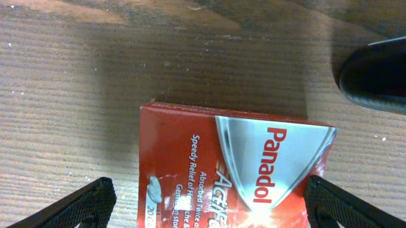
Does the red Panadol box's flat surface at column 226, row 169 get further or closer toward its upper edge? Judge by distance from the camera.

closer

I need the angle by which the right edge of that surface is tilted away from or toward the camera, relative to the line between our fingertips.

toward the camera by 1°

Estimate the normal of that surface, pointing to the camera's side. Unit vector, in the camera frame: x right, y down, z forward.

[-0.03, 0.15, -0.99]

